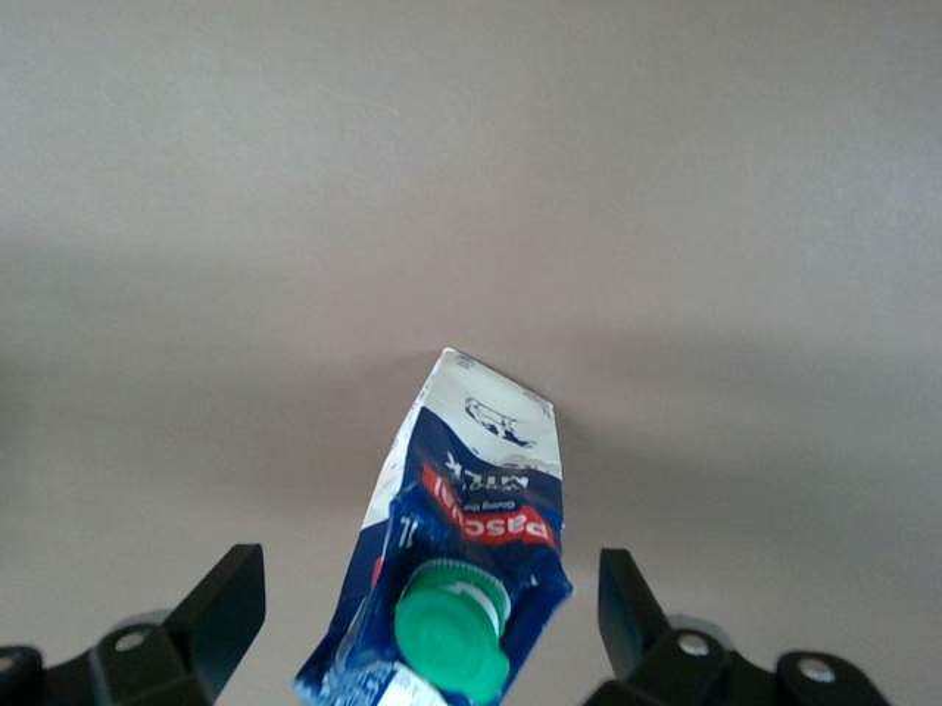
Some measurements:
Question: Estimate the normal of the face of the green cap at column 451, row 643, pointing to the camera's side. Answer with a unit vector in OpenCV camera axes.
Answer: x=-0.29, y=0.13, z=-0.95

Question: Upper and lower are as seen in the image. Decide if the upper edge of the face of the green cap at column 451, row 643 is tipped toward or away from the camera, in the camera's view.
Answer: Toward

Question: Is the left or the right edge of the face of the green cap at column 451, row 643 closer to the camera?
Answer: Right

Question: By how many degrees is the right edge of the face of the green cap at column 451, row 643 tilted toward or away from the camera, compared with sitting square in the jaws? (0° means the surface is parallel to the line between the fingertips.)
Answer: Toward by 17°

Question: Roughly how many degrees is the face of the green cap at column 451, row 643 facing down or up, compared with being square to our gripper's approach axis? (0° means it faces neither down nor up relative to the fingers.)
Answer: Down by 1°

